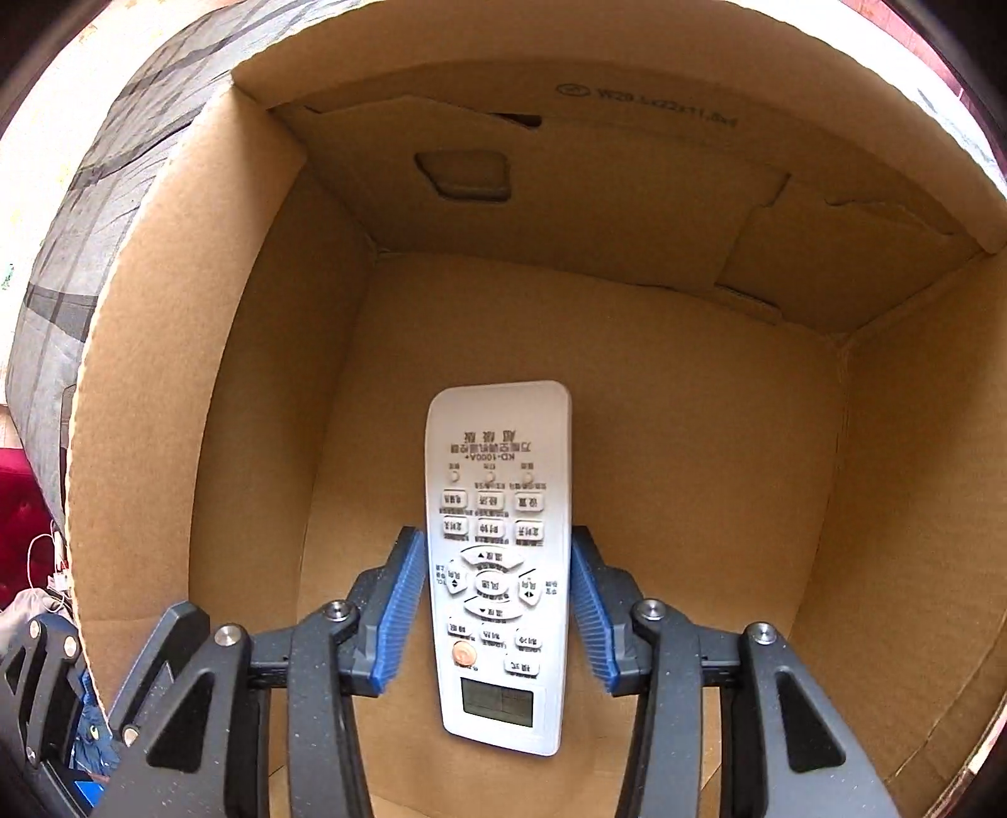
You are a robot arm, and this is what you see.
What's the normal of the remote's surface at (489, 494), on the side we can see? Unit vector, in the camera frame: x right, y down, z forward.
[-0.35, -0.15, -0.92]

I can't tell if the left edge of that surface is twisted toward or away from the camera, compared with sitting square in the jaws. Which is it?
Away.

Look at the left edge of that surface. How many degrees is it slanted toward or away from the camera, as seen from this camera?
22 deg away.

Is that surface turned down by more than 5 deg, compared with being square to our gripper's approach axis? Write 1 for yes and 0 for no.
0

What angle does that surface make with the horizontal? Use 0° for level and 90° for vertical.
10 deg.

